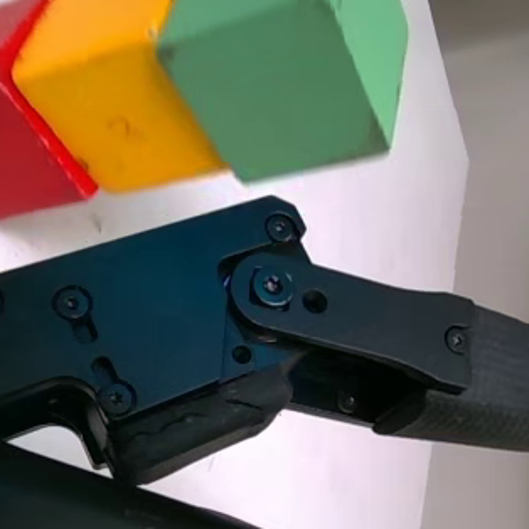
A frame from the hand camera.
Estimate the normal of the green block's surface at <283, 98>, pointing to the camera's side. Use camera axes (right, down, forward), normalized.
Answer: [-0.18, 0.76, -0.63]
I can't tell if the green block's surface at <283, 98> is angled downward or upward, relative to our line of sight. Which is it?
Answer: Downward.
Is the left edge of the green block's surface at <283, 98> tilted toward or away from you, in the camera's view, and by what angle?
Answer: Away from me by 12 degrees.
